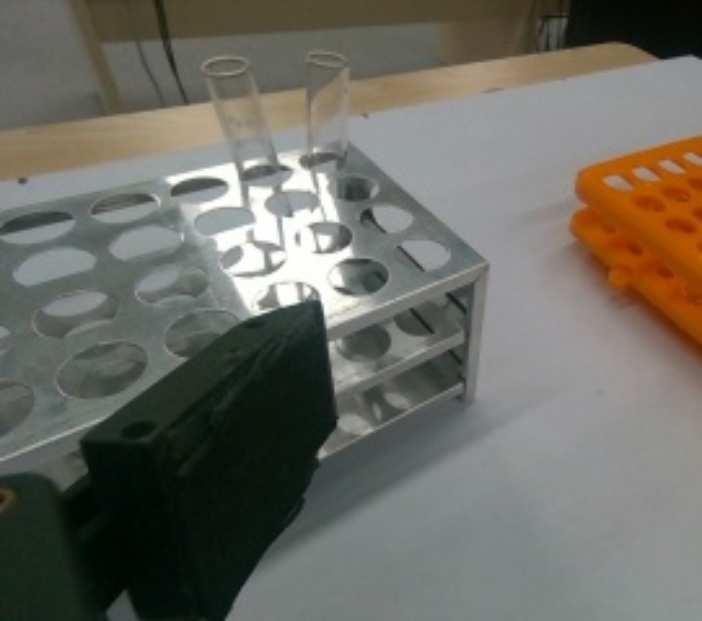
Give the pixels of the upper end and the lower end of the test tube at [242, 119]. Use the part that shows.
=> [219, 57] and [263, 176]
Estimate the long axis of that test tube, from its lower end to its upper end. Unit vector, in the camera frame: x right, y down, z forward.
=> (-0.20, -0.69, -0.70)
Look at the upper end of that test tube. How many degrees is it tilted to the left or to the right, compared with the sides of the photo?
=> 20° left.
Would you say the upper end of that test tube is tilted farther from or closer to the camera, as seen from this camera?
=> Closer.
